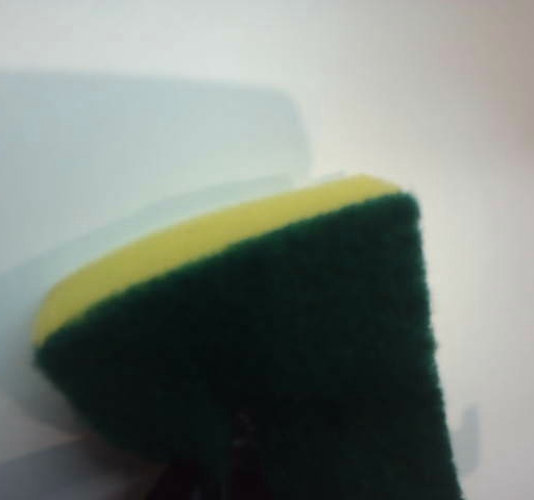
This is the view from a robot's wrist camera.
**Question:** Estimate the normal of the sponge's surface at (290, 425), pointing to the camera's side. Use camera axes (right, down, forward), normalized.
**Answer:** (0.42, 0.10, -0.90)

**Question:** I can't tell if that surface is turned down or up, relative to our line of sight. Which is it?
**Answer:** down

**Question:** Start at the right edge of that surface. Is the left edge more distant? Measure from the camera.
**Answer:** no

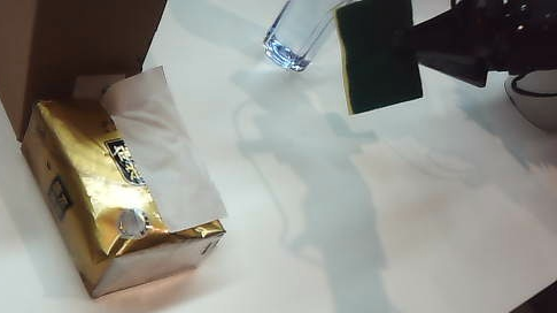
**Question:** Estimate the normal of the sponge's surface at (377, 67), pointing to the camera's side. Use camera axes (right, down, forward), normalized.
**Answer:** (0.14, 0.11, -0.98)

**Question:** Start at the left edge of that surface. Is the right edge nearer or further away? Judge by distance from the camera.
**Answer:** further away

